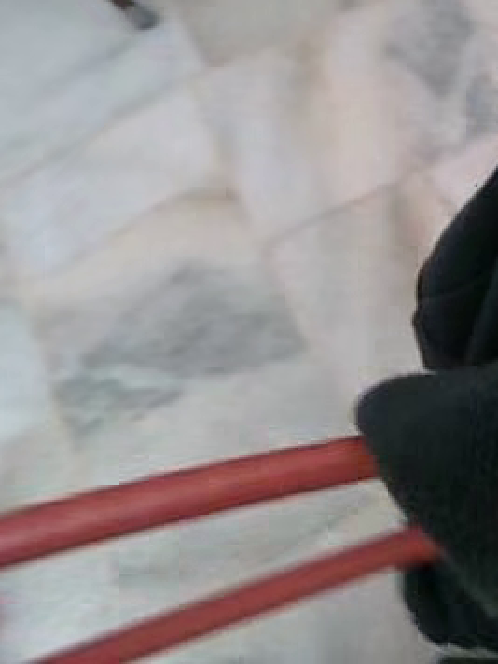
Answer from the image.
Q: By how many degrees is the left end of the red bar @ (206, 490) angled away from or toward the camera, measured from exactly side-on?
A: 7° away from the camera
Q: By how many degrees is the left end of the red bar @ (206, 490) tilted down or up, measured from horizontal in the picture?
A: 14° down
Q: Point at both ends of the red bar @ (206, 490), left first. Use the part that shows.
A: (0, 541) and (371, 450)
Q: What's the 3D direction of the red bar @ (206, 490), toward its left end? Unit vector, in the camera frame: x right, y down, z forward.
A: [-0.99, 0.16, 0.06]
